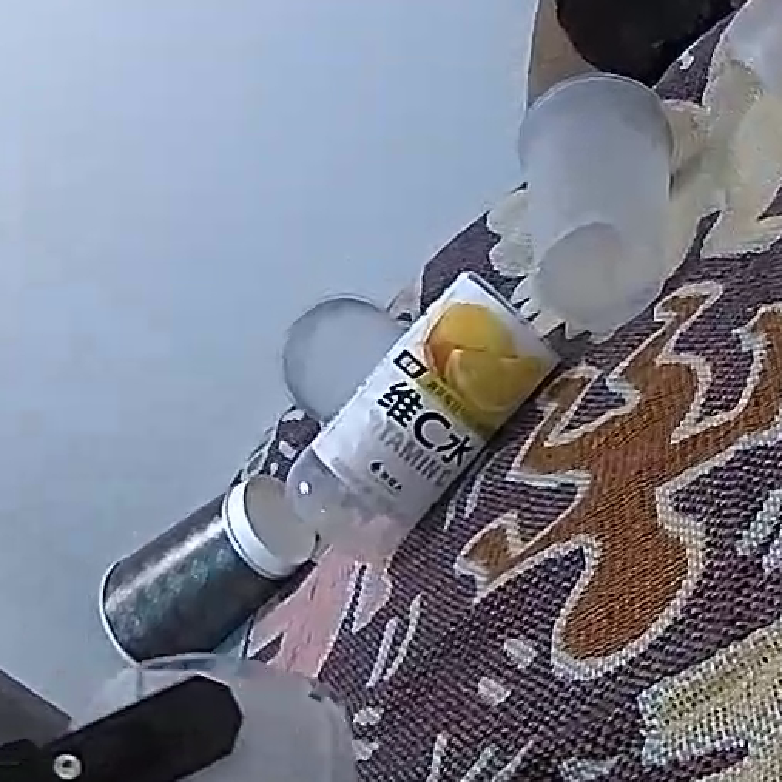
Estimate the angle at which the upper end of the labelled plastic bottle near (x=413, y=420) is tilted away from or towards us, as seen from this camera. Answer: 5 degrees towards us
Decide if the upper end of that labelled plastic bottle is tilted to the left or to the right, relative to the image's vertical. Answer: to the right
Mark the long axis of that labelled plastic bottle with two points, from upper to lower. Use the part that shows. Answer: (x=510, y=304) and (x=321, y=540)
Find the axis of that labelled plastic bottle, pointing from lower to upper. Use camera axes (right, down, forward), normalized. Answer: (0.62, -0.78, -0.07)
